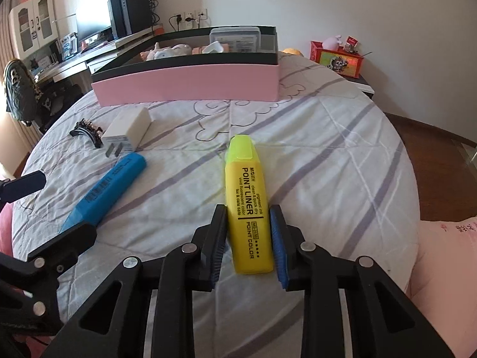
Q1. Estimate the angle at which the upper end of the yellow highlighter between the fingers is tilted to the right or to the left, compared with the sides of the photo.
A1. To the left by 6°

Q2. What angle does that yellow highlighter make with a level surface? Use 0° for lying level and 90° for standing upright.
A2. 7°

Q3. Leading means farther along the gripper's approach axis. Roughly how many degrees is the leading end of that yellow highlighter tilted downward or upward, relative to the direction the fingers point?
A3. Upward by 39°

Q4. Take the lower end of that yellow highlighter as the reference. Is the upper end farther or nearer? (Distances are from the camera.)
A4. Farther

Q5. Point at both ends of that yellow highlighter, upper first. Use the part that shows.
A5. (240, 134) and (255, 275)

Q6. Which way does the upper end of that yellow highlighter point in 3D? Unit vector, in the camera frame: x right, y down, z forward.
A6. x=-0.07, y=-0.85, z=0.52

